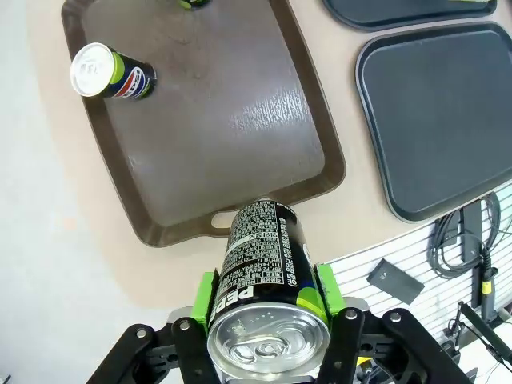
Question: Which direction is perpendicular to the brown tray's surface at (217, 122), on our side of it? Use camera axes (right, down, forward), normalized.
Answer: [0.00, 0.25, -0.97]

